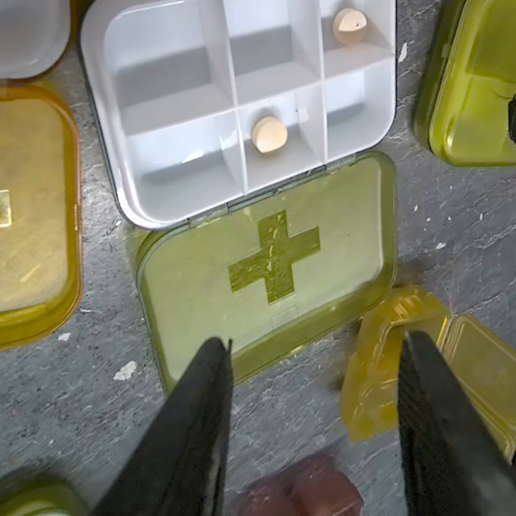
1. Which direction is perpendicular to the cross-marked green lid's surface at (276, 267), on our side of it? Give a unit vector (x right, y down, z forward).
[0.38, 0.60, -0.70]
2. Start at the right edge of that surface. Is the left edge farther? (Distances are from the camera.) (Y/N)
N
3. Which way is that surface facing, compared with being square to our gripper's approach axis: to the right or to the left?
Right.
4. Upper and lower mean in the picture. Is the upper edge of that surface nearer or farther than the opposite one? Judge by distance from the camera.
Nearer.
